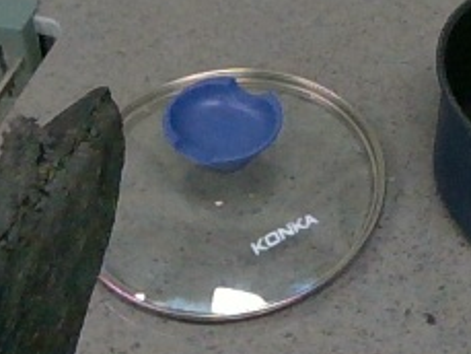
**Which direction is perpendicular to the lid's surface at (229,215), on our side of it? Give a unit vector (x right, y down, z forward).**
(-0.07, -0.68, -0.73)

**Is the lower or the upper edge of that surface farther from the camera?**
The upper edge.

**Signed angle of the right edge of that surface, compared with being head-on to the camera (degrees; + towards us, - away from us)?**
5

